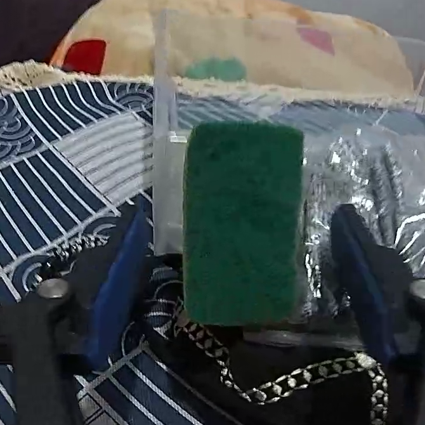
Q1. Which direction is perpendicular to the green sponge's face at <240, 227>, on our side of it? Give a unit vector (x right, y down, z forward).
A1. x=0.04, y=0.03, z=-1.00

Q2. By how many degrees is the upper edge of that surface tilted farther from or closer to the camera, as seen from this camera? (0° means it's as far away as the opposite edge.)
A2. Closer to the camera by 4 degrees.

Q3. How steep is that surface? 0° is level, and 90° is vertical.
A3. 44 degrees.

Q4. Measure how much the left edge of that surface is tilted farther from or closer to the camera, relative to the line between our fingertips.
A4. Closer to the camera by 6 degrees.

